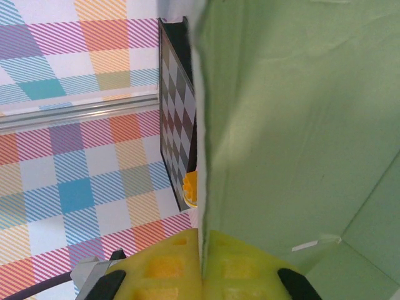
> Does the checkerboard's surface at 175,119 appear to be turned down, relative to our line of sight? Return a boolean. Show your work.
Normal (right, down, forward): (-0.93, 0.21, -0.30)
Result: true
